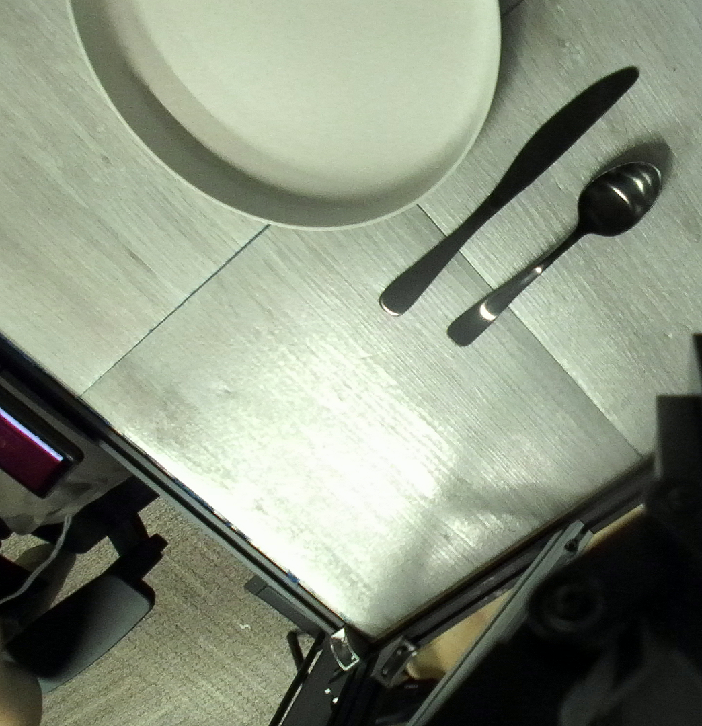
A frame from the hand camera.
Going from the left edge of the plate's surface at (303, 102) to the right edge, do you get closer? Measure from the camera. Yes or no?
yes

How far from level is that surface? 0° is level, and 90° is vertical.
1°

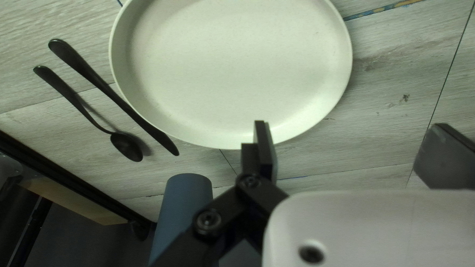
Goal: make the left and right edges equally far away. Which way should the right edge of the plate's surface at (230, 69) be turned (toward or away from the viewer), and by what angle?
turn it away from the viewer by 3°

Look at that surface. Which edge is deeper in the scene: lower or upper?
the lower edge

